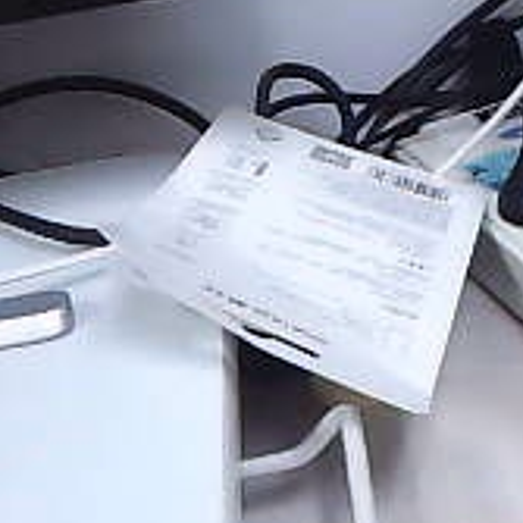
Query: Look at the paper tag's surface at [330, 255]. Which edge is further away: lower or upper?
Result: The upper edge.
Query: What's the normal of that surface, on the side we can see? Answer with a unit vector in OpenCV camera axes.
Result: x=0.25, y=-0.85, z=-0.47
